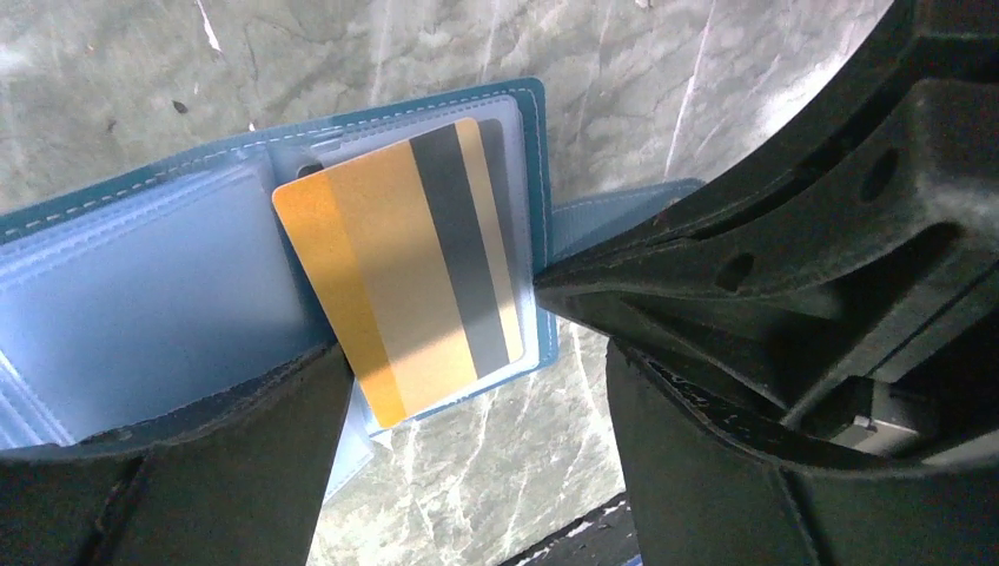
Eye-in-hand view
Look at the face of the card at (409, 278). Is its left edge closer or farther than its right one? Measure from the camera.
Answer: closer
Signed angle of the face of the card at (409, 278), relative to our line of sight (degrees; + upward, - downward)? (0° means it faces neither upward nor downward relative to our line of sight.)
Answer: -23
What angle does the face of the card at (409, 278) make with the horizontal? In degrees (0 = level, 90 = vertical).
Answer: 5 degrees
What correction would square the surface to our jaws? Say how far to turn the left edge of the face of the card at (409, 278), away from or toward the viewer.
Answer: turn it 30 degrees away from the viewer
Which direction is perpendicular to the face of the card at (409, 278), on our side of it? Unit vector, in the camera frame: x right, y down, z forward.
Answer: x=0.50, y=0.37, z=-0.78
